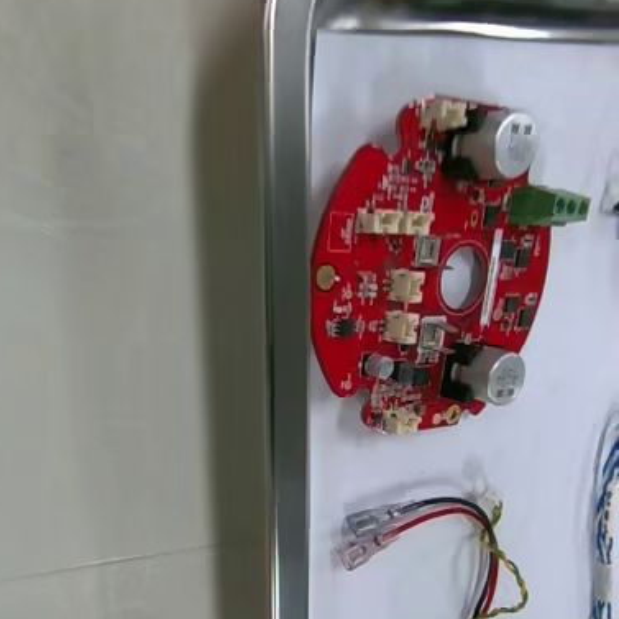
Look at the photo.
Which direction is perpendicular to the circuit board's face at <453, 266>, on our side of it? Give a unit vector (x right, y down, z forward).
x=0.52, y=0.18, z=-0.83
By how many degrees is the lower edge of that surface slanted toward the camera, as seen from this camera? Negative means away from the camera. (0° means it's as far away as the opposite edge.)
-11
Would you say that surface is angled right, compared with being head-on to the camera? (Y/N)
Y
